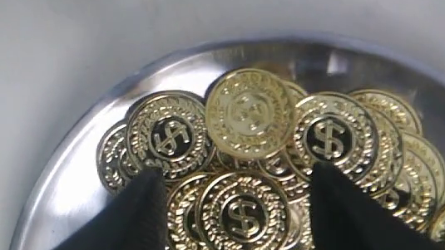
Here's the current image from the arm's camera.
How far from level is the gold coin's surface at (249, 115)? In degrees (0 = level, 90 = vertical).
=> 4°
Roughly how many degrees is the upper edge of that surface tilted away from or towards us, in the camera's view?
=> away by 4°
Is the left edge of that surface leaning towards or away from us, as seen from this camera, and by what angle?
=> away by 8°
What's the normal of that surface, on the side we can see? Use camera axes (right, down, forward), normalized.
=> x=-0.20, y=-0.05, z=-0.98
